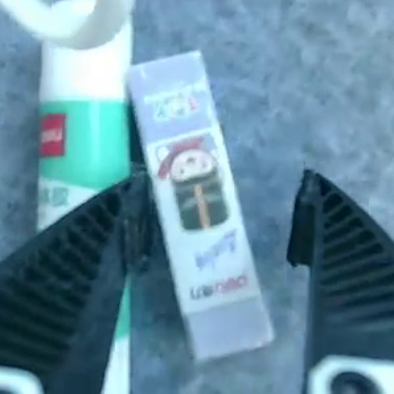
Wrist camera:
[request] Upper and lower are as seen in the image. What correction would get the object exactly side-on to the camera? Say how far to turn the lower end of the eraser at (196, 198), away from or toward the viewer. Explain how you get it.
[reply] Ends: lower (236, 353); upper (159, 59)
Axis, upper to lower (right, down, forward): [0.26, 0.97, -0.02]
Result: Turn it 1 degree away from the viewer.
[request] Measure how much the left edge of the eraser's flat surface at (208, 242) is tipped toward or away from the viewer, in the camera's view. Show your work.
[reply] Normal (right, down, forward): [-0.07, 0.01, -1.00]
Result: 3 degrees away.
